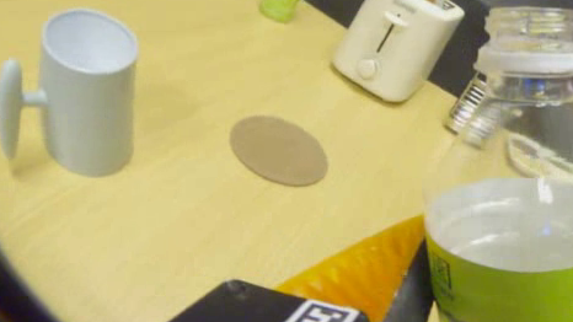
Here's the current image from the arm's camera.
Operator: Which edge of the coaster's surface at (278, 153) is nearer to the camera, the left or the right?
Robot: Left
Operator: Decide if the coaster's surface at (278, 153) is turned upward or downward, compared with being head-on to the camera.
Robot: Up
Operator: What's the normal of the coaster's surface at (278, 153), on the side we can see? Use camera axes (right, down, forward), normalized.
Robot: (0.29, -0.72, -0.63)
